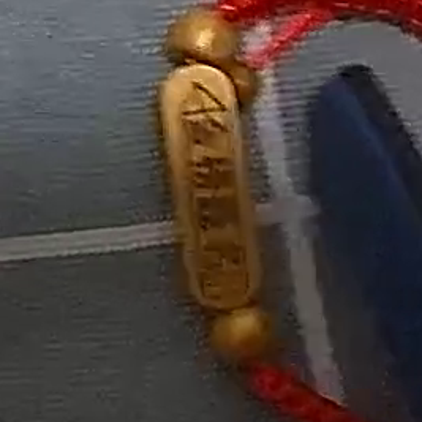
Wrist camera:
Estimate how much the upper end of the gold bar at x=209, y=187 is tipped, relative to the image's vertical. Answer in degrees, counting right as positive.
-9

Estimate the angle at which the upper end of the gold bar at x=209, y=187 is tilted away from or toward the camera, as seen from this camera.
2 degrees toward the camera

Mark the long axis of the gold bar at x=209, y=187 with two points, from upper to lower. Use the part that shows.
x=189, y=63 and x=228, y=311

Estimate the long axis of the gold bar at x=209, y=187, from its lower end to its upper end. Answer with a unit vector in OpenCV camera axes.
(-0.16, -0.98, -0.06)

